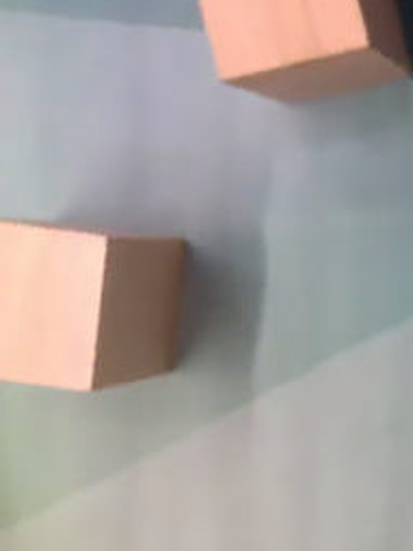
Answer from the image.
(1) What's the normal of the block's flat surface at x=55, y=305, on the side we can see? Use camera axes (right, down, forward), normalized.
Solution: x=-0.43, y=-0.01, z=-0.90
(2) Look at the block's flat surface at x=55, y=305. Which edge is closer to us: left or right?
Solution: Right
